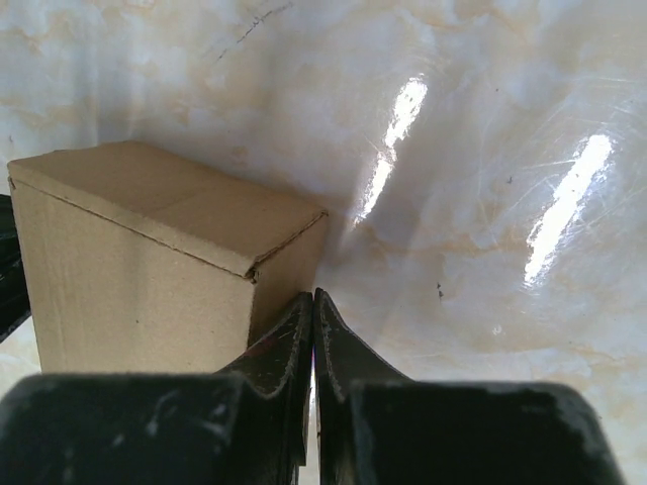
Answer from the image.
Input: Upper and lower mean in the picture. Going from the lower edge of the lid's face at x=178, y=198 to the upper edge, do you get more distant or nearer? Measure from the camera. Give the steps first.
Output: Normal (right, down, forward): x=0.21, y=-0.87, z=-0.45
Result: More distant
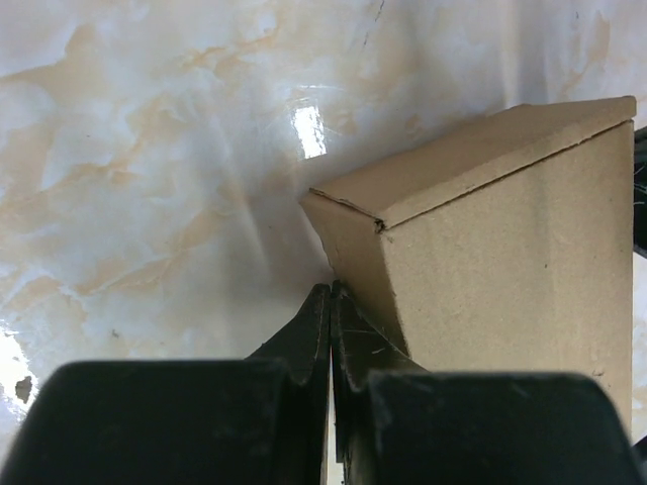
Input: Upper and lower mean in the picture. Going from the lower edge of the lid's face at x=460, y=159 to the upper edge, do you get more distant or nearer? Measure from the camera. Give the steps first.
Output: Normal (right, down, forward): x=-0.31, y=-0.89, z=-0.34
Result: More distant
